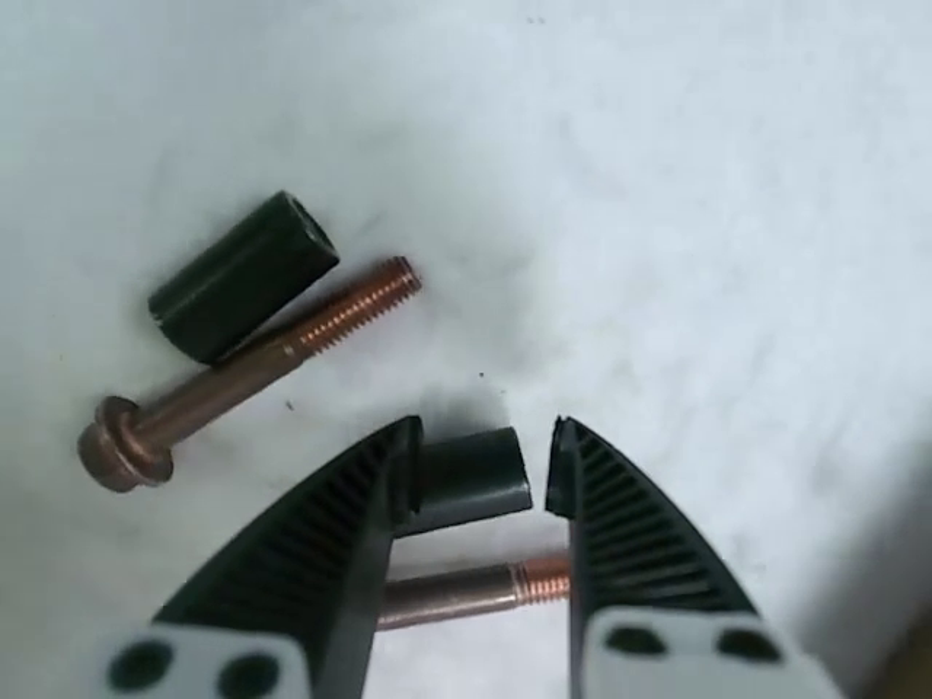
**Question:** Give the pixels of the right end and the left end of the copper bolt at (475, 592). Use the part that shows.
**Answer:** (573, 573) and (375, 611)

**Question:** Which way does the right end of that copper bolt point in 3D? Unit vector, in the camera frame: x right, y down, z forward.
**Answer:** (0.98, -0.13, 0.12)

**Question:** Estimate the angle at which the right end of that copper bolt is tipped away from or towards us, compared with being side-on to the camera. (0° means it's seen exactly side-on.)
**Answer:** Away from us by 5 degrees.

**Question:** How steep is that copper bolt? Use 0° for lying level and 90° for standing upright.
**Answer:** 8 degrees.

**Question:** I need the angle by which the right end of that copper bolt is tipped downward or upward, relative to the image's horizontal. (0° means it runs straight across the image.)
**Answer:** Upward by 11 degrees.

